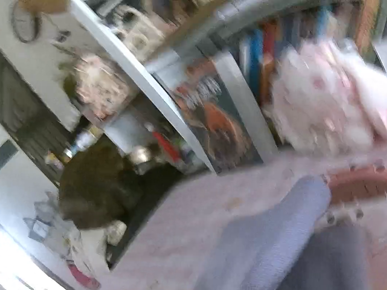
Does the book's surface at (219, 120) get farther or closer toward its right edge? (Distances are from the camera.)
Closer
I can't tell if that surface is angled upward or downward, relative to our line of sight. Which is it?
Downward
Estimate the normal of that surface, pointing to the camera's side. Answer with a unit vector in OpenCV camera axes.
[-0.74, 0.43, -0.52]
